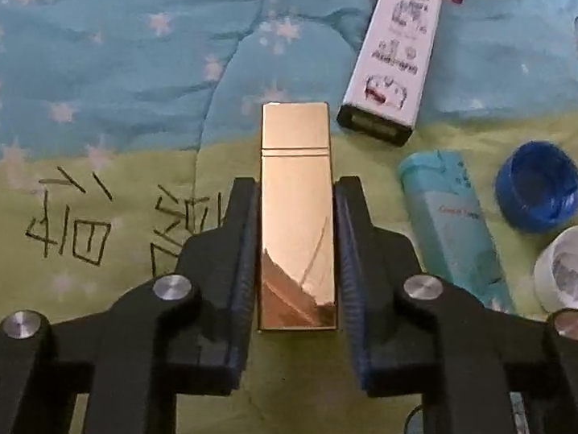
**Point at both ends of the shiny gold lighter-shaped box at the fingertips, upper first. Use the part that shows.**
[294, 102] and [298, 331]

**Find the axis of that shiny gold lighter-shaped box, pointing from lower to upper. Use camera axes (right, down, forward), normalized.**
x=-0.01, y=-0.93, z=0.37

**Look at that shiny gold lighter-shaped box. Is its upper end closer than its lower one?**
No.

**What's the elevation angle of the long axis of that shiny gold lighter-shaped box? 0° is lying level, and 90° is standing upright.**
3°.

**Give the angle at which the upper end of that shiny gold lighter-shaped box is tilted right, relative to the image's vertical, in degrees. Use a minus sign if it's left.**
-1

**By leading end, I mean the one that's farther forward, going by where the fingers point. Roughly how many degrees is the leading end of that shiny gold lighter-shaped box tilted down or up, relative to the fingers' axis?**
35° up.

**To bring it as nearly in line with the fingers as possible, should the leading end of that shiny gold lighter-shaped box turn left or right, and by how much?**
Turn it 1° right.

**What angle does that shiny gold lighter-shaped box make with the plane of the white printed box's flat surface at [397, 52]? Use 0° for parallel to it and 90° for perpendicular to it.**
3°.

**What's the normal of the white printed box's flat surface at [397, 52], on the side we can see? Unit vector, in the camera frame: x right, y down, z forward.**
x=0.14, y=-0.32, z=-0.94

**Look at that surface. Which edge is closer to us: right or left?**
Left.

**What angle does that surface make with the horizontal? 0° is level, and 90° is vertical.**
1°.

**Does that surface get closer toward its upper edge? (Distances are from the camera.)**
No.

